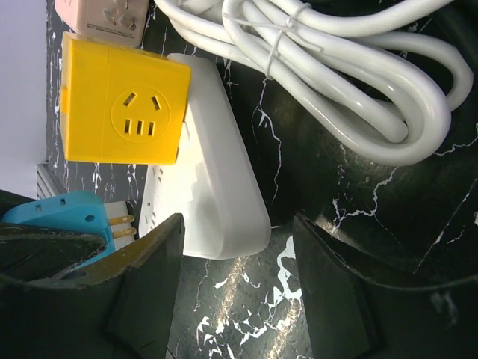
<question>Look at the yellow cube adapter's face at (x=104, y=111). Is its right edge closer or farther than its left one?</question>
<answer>farther</answer>
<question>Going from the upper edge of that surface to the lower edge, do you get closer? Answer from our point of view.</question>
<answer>no</answer>
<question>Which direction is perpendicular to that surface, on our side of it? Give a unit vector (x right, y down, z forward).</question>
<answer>[0.50, 0.46, -0.73]</answer>
